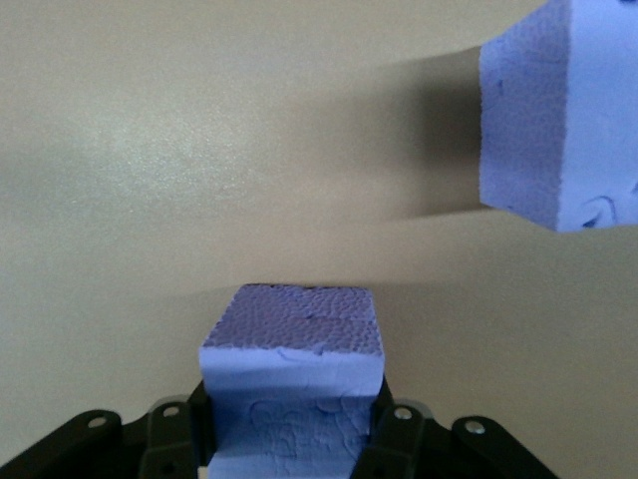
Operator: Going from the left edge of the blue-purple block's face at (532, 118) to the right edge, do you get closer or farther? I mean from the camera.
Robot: closer
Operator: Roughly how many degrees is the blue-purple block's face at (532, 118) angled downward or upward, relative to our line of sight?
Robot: downward by 3 degrees
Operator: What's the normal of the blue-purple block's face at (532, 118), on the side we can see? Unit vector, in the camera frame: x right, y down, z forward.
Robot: [-0.99, 0.09, 0.05]
